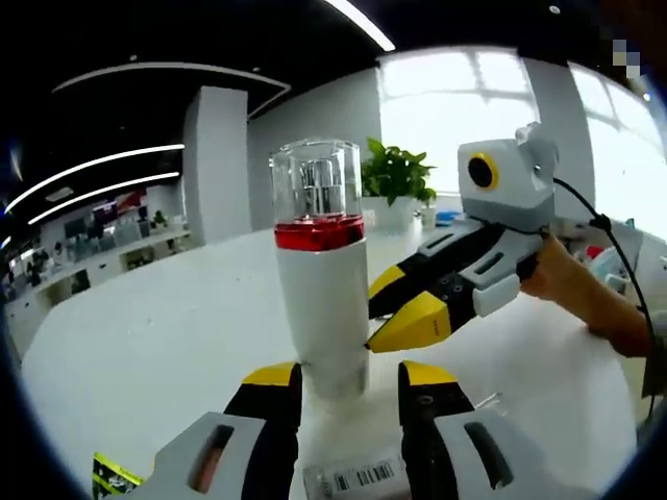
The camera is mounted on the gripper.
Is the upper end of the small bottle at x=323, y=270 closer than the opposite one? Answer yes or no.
yes
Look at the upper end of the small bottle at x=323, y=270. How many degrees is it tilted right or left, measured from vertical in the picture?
left by 5°
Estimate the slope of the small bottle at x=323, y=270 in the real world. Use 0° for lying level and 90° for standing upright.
87°
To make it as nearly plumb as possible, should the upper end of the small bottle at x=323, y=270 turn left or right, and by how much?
0°
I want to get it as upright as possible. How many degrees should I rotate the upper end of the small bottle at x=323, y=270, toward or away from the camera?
turn it toward the camera by 3°
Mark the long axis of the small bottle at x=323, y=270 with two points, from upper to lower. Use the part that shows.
x=313, y=139 and x=338, y=400
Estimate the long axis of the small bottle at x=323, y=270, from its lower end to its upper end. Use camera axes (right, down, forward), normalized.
(-0.08, -0.98, -0.19)
